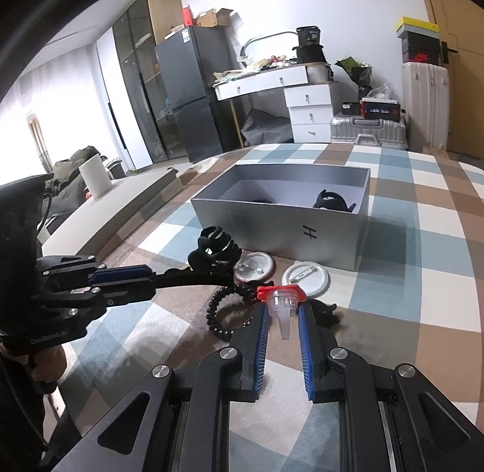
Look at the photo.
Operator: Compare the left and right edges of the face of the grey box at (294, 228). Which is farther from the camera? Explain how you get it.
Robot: Normal (right, down, forward): [-0.52, 0.62, -0.59]
Result: left
